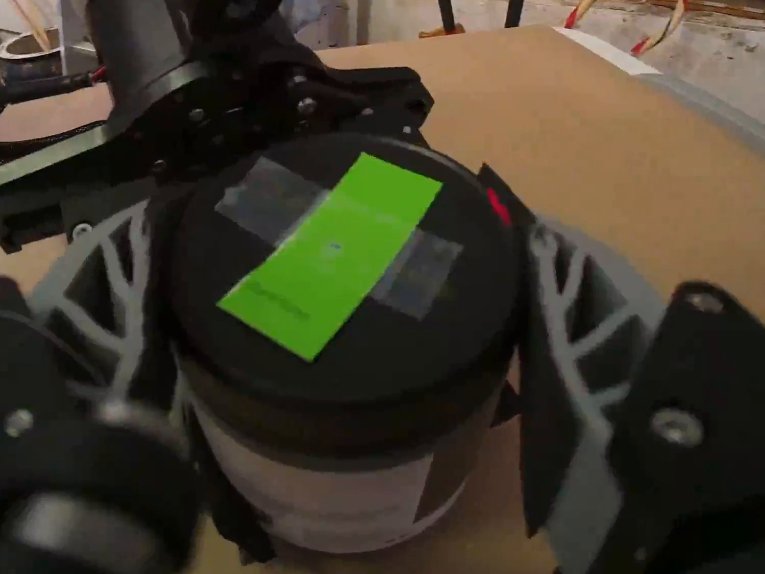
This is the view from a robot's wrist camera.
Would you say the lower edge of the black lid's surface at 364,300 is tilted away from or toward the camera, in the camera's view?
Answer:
Toward.
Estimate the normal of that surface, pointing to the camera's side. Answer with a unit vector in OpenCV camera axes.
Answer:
x=0.01, y=-0.60, z=-0.80
